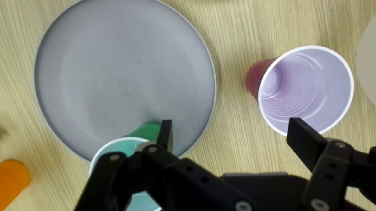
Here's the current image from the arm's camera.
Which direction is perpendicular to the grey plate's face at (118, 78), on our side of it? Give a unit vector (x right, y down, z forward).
(-0.02, 0.22, -0.98)
